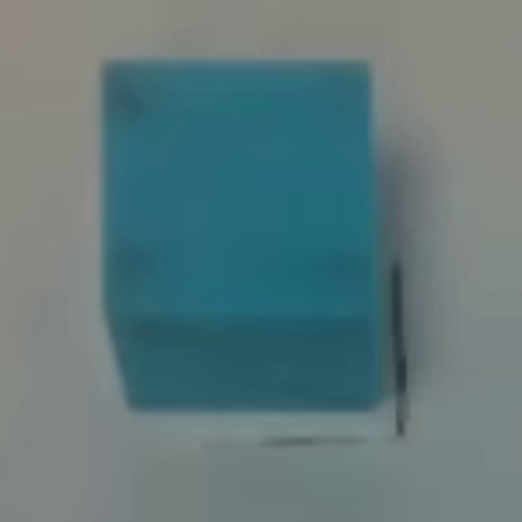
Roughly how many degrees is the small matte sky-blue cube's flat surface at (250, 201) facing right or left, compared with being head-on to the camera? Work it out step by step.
Normal (right, down, forward): x=-0.01, y=-0.40, z=-0.91
Result: 1 deg left

